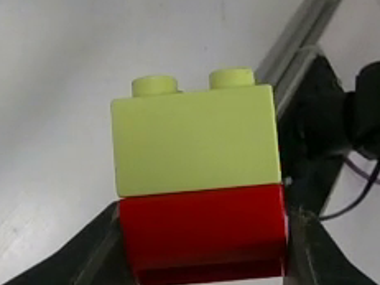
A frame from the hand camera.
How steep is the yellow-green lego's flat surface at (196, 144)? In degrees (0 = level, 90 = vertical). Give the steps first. Normal (right, down, forward): x=-0.12, y=-0.05, z=-0.99
Up: x=0.74, y=-0.15, z=-0.66
Result: 55 degrees
